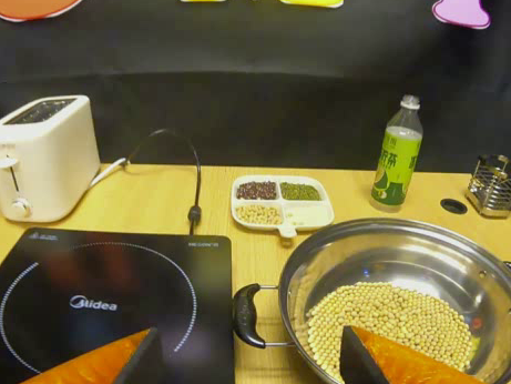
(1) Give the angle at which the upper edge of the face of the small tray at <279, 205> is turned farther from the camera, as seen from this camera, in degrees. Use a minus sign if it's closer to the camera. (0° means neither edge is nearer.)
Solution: 55
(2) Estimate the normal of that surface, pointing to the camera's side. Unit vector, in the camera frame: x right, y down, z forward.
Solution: (0.03, -0.84, -0.54)
